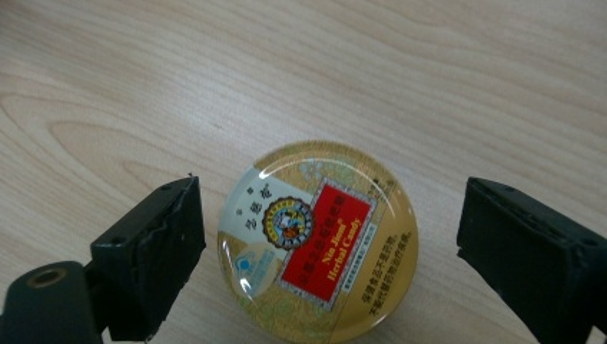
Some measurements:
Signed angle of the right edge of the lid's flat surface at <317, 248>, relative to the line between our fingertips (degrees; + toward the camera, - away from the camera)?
1

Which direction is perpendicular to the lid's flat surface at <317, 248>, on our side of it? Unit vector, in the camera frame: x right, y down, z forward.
x=-0.01, y=-0.17, z=-0.99

